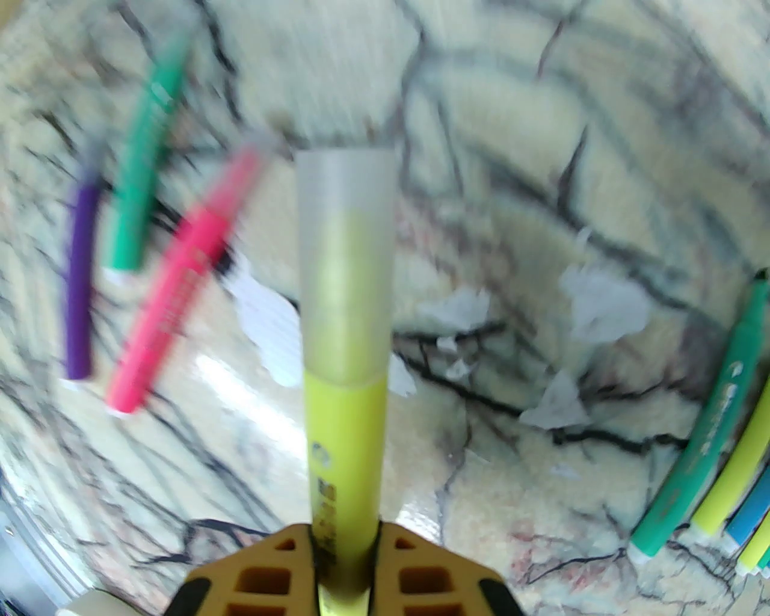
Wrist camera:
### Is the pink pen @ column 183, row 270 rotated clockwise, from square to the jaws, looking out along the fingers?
yes

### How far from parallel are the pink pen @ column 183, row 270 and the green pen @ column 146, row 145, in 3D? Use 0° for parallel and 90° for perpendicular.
27°

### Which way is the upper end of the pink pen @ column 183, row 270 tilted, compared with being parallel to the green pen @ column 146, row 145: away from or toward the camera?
toward

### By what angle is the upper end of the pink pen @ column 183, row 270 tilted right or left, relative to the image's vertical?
right by 28°

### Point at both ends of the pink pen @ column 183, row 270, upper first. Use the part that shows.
column 268, row 132 and column 116, row 415

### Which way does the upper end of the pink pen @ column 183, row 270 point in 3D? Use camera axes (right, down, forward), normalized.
(0.55, -0.83, -0.06)

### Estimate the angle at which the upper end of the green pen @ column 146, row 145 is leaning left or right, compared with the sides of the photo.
right by 14°

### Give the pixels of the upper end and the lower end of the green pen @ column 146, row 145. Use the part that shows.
column 187, row 17 and column 123, row 281

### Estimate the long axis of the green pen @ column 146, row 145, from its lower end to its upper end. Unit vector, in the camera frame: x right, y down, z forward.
(0.11, -0.99, -0.02)

